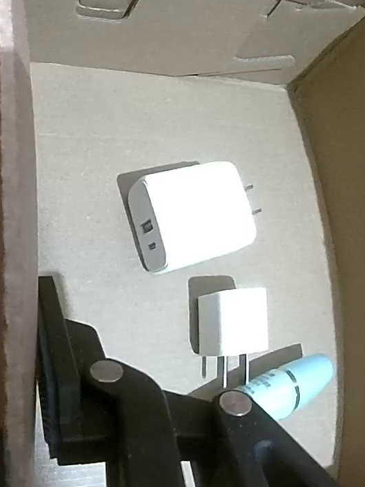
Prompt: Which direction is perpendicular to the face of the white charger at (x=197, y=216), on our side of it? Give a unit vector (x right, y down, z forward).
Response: x=0.46, y=-0.17, z=-0.87

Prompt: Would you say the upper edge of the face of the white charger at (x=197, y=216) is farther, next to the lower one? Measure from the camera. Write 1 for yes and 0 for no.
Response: 1

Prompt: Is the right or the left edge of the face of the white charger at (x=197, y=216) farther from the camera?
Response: The right edge

